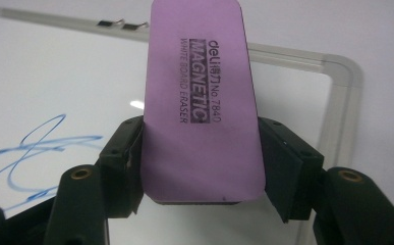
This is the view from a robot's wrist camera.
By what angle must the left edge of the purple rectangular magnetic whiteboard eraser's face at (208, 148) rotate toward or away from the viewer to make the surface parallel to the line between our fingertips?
Turn it 2 deg toward the viewer.
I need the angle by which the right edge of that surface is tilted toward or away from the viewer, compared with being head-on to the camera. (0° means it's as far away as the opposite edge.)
6 deg away from the viewer.
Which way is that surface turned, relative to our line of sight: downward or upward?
Upward.
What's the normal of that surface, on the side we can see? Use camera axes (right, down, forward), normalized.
(0.05, -0.33, -0.94)
